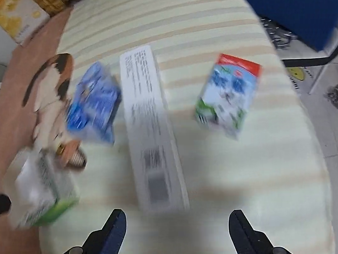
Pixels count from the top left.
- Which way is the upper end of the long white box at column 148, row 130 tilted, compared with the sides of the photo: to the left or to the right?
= To the left
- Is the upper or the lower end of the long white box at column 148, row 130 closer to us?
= The lower end
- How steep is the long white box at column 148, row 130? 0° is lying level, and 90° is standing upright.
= 0°
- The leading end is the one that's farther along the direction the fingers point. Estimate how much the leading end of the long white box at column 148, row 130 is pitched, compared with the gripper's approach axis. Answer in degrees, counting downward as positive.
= -63
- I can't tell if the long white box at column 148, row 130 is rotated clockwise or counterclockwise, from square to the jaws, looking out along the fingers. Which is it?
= Counterclockwise
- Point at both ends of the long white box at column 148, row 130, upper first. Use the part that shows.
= column 135, row 46 and column 165, row 214
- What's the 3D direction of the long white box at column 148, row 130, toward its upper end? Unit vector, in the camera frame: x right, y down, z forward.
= x=-0.20, y=-0.90, z=0.38
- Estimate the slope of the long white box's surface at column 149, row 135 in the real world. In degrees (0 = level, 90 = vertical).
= 6°
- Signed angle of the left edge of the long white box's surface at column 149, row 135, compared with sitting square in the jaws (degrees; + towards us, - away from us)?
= -8
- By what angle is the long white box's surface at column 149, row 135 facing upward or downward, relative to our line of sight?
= Upward by 19°
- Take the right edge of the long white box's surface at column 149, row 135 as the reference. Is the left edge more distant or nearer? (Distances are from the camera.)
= More distant
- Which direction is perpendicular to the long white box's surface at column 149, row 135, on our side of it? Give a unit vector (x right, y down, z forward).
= x=-0.17, y=-0.35, z=-0.92
